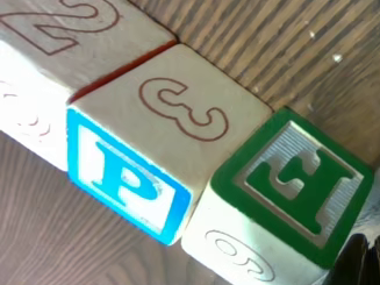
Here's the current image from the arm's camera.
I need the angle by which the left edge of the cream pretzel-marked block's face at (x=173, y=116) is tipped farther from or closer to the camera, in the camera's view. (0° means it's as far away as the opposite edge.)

closer to the camera by 2 degrees

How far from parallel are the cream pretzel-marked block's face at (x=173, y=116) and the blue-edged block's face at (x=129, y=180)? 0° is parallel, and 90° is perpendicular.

78 degrees

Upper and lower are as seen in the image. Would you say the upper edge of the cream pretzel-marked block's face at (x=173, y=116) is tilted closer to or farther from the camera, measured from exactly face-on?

farther from the camera

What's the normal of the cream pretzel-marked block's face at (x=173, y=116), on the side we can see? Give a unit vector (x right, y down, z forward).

(0.05, -0.46, -0.89)

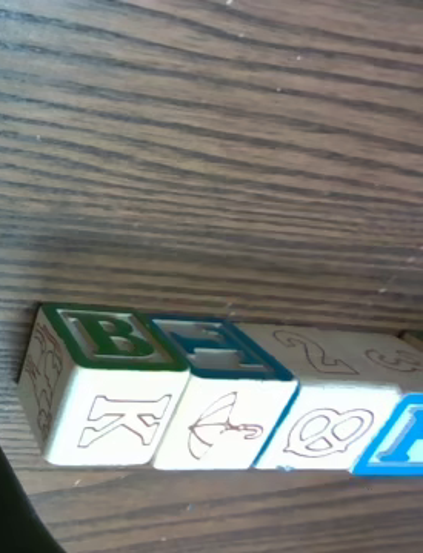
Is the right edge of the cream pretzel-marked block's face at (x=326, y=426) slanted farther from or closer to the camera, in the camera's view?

farther from the camera

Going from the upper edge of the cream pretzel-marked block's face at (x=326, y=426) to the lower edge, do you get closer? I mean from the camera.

nope

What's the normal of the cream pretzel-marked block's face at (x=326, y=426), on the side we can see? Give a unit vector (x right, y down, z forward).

(0.54, 0.44, -0.72)

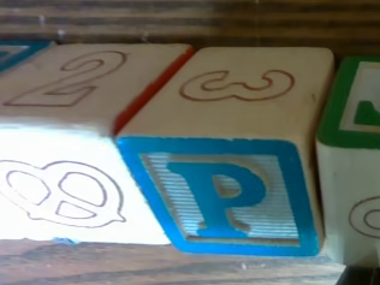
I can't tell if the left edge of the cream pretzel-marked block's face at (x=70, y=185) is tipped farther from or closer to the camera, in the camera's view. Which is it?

farther from the camera

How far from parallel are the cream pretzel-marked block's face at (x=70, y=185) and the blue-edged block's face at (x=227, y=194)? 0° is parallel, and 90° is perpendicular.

1 degree

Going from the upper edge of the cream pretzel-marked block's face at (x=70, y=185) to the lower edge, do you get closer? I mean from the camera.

nope

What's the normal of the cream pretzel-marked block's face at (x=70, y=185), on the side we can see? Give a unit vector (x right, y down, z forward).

(-0.42, 0.61, -0.67)

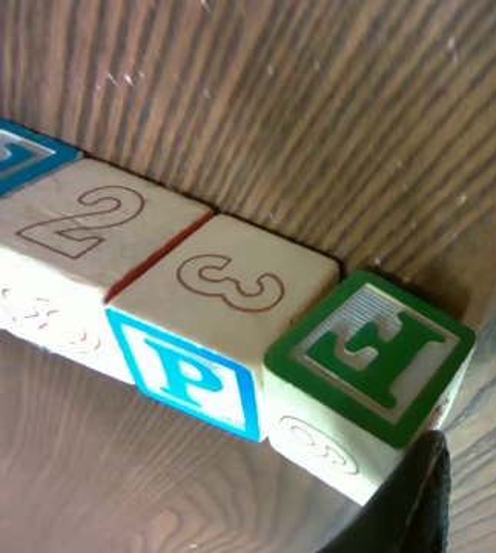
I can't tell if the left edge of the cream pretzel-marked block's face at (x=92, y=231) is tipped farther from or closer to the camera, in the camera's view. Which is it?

farther from the camera

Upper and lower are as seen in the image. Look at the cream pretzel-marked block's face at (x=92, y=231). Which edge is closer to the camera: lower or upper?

the lower edge

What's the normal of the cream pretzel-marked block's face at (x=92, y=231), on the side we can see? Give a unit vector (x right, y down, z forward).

(-0.10, -0.62, -0.78)

